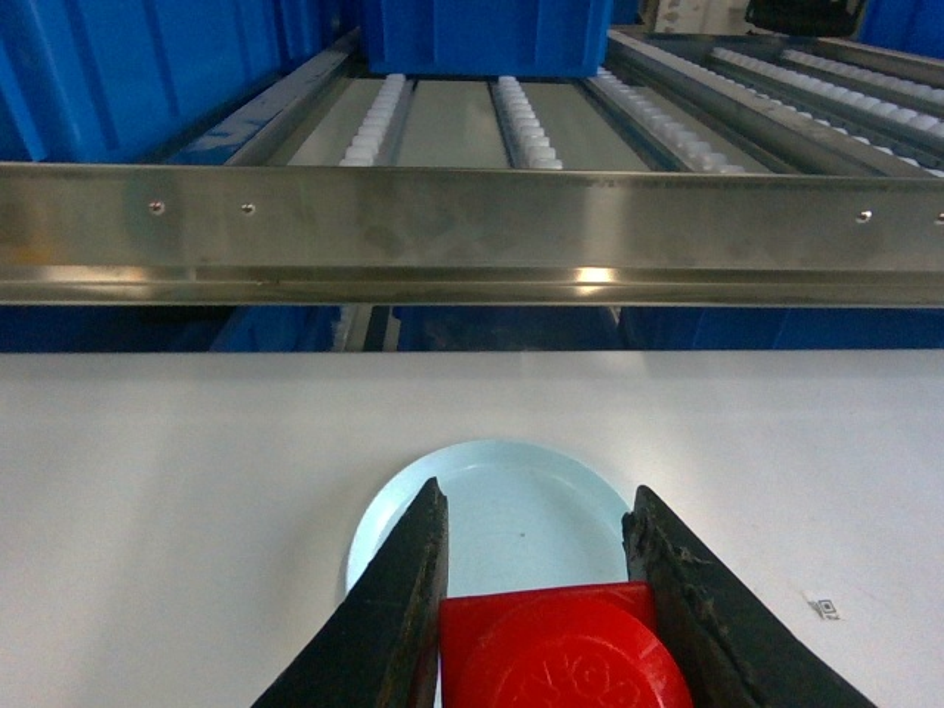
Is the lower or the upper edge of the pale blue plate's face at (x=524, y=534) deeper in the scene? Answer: The upper edge.
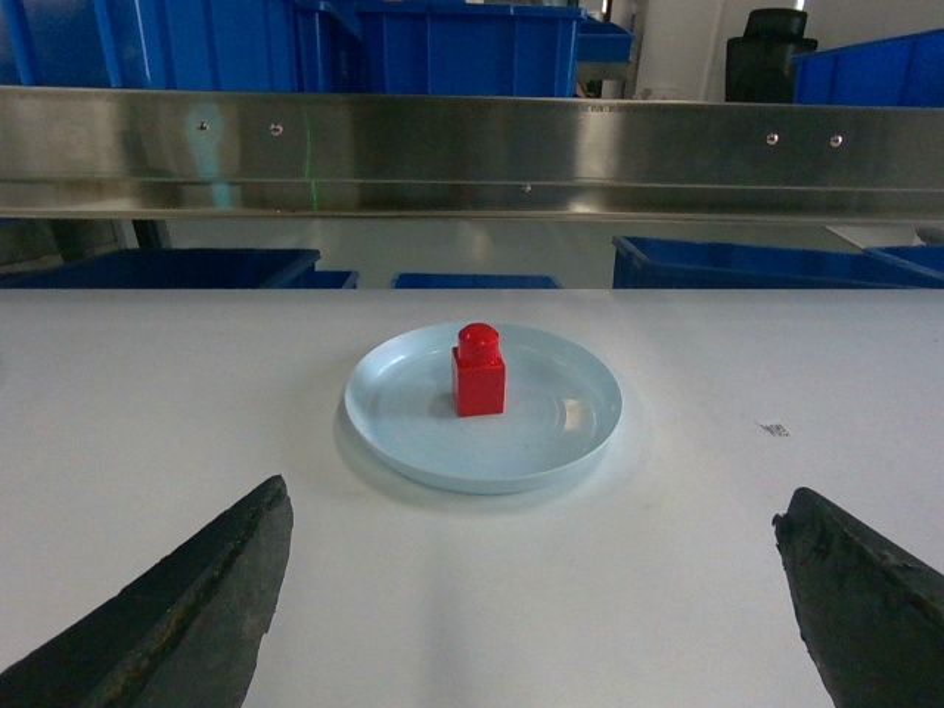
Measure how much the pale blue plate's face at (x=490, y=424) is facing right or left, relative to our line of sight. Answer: Right by 4°.
